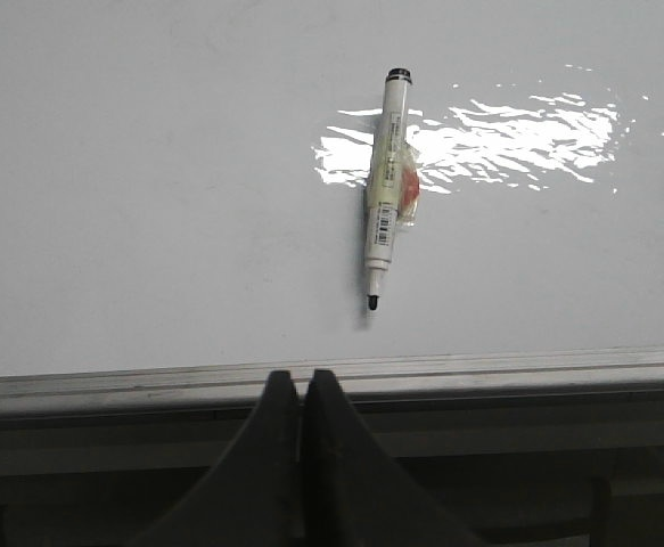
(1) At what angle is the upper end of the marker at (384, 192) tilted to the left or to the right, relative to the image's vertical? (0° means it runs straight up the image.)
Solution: 6° right
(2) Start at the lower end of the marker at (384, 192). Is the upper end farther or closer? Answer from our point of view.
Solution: Farther
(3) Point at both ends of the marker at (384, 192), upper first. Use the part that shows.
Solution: (397, 68) and (371, 309)
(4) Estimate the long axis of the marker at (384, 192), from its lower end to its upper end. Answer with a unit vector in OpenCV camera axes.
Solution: x=0.12, y=-0.97, z=0.21
